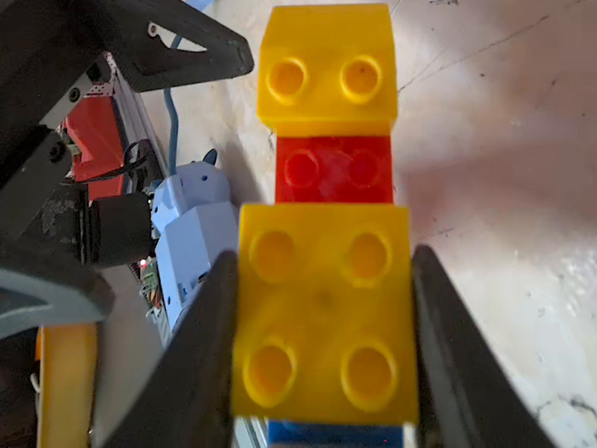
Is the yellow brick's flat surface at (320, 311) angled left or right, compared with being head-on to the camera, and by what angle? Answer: Left by 3 degrees
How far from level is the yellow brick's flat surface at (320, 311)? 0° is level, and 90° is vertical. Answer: 55 degrees
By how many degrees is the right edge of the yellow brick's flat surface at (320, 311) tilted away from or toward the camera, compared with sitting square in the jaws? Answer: Toward by 3 degrees
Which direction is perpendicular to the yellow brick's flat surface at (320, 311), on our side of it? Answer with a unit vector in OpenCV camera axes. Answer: (-0.09, -0.01, -1.00)
